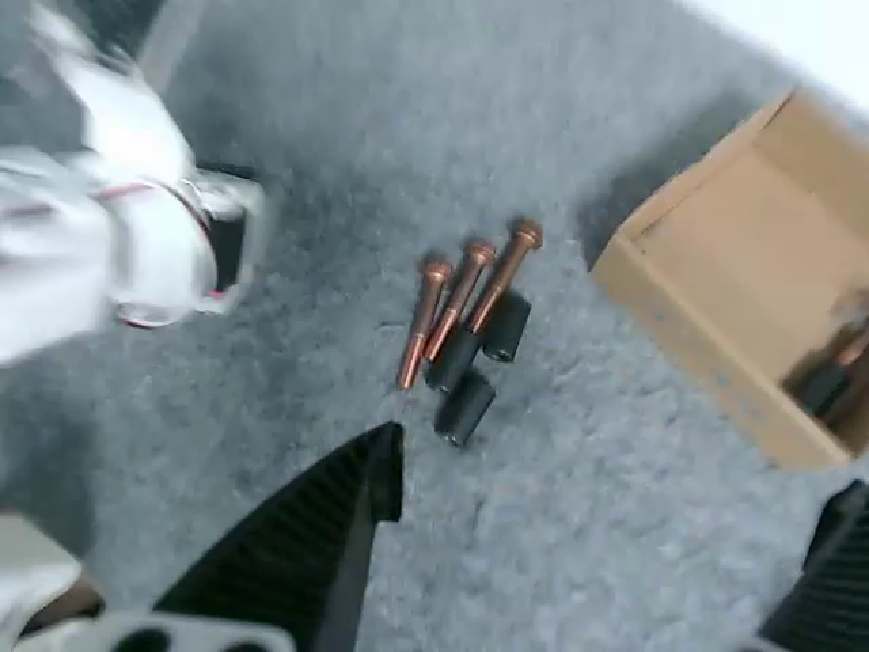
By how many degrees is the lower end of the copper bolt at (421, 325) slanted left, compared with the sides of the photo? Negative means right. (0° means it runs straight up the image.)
16
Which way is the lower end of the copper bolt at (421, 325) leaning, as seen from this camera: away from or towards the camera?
Towards the camera
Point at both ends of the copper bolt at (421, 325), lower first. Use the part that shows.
(403, 391) and (439, 260)
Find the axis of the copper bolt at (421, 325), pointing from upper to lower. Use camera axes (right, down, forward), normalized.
(-0.26, 0.93, -0.25)
